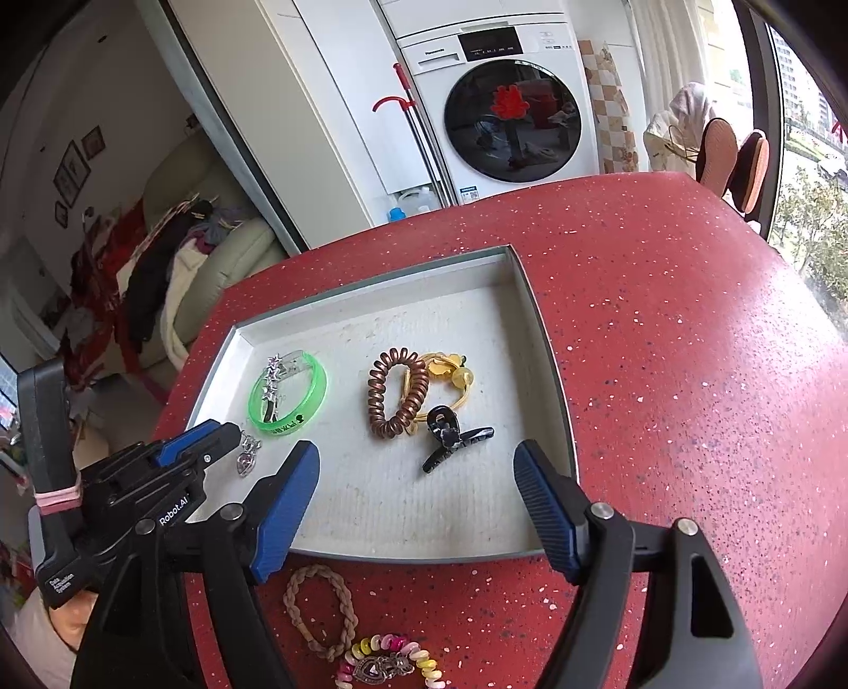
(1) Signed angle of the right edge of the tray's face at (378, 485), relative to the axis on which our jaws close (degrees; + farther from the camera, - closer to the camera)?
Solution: -19
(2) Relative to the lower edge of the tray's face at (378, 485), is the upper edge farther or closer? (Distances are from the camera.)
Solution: Farther.
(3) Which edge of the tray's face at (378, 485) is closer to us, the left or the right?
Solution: Right.
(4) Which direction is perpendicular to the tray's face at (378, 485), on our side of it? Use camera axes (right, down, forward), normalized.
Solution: x=-0.30, y=-0.64, z=-0.71
